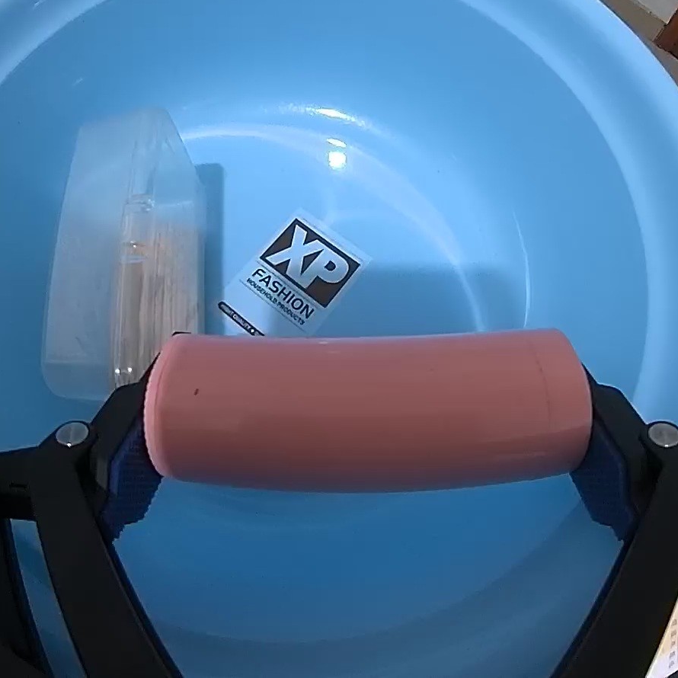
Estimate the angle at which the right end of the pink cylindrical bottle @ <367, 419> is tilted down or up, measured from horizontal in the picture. 2° up
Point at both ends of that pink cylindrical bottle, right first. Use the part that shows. <590, 395> and <144, 410>
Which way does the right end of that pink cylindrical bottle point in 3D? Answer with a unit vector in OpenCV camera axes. (1.00, -0.02, -0.02)
